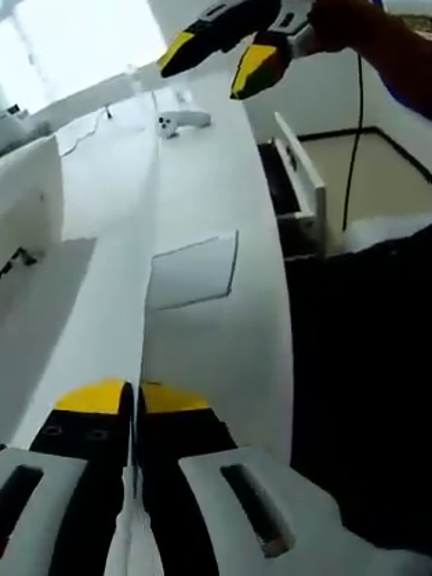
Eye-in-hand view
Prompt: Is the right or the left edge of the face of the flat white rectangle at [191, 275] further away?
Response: The left edge

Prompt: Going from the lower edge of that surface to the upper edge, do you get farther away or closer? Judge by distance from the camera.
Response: Farther away

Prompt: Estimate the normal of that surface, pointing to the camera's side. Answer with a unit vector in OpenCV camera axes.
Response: (-0.37, -0.67, -0.64)

